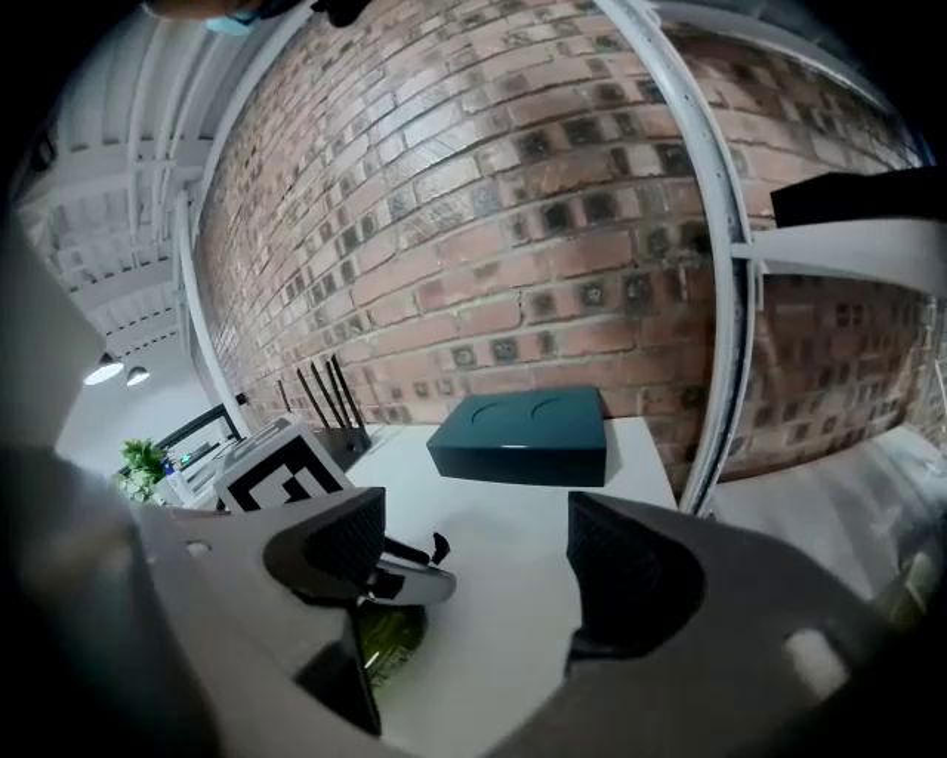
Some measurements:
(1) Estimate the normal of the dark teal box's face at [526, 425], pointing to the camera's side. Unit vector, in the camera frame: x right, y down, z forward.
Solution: [-0.27, -0.90, -0.35]
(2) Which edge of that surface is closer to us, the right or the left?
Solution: right
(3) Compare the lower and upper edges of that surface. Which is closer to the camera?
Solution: lower
